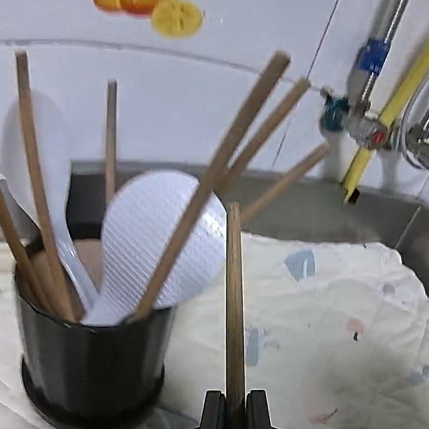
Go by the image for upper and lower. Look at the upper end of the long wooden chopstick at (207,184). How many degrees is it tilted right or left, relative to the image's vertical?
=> right by 29°
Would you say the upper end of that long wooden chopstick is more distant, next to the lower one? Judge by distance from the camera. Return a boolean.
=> false
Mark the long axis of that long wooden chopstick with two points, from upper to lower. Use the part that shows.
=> (285,53) and (137,321)
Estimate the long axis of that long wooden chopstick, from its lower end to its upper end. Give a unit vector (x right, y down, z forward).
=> x=0.46, y=-0.83, z=-0.33
